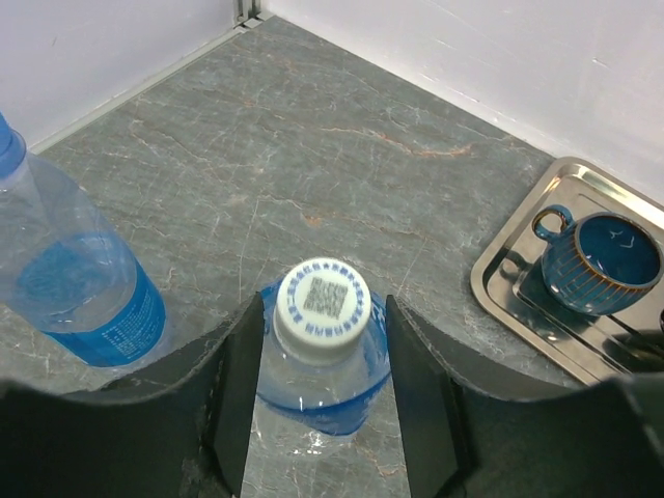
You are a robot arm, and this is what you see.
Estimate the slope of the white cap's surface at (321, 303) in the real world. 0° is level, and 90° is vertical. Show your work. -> Normal (right, down, forward): (0.11, -0.40, -0.91)
Up: (0.12, -0.53, -0.84)
Result: 9 deg.
